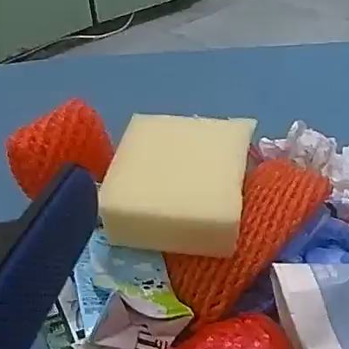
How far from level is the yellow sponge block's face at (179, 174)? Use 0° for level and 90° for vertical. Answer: 7 degrees
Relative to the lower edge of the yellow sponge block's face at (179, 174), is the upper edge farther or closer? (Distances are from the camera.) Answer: farther
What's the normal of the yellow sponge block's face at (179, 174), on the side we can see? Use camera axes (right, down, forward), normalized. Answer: (-0.09, -0.71, -0.70)
